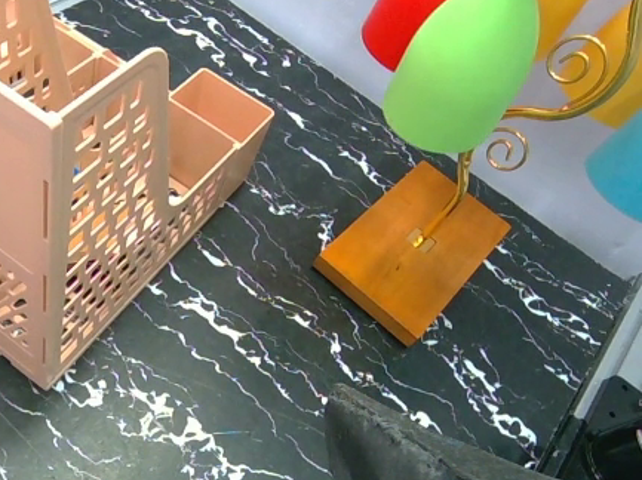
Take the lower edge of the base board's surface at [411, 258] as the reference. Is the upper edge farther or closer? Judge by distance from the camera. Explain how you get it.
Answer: Normal (right, down, forward): (0.39, -0.58, -0.71)
Result: Farther
